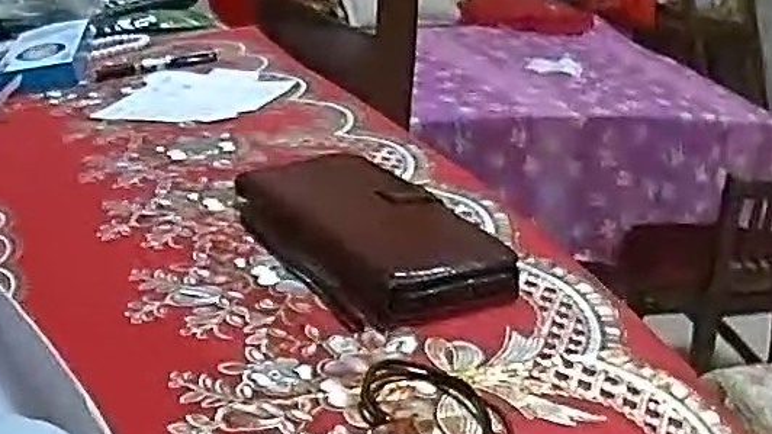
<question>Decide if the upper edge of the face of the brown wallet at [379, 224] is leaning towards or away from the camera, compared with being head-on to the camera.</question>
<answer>away from the camera</answer>
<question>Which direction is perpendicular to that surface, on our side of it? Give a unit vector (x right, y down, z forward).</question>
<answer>(-0.01, -0.92, -0.38)</answer>
